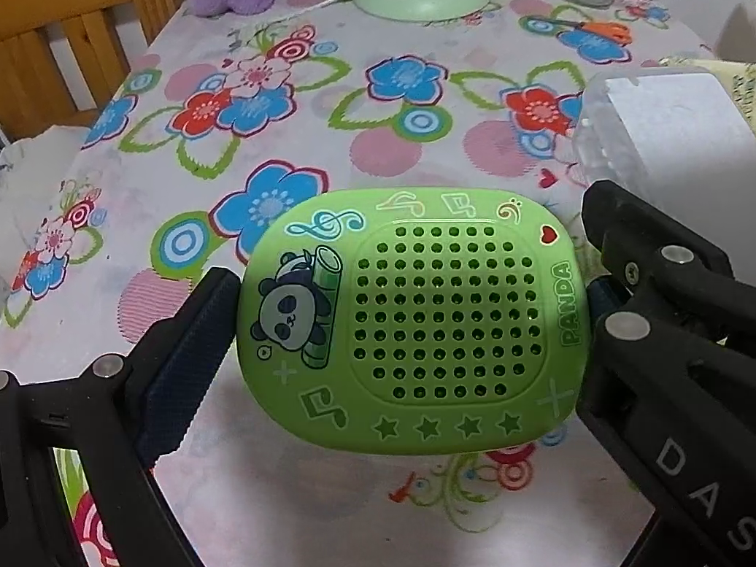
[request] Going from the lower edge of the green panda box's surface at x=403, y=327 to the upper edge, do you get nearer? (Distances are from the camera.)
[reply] no
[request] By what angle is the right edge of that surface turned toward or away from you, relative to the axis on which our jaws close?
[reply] toward by 1 deg
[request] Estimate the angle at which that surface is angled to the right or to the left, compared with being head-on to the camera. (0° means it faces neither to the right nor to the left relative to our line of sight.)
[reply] left by 1 deg
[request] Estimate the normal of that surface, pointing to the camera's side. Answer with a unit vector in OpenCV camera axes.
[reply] (-0.06, -0.34, -0.94)
